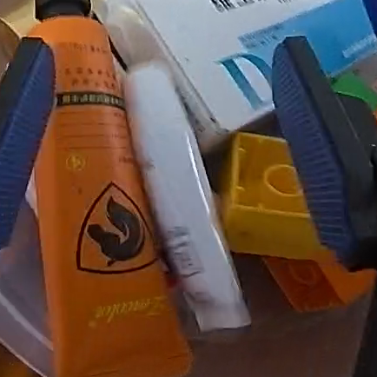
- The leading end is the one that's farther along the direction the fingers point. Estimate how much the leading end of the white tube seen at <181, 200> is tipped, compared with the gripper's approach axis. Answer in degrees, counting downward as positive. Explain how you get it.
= Ends: upper <144, 63>; lower <220, 334>
Axis, lower to upper (right, down, forward): x=-0.26, y=-0.94, z=0.24
Fingers: x=-0.06, y=-0.71, z=0.71
Result: -30
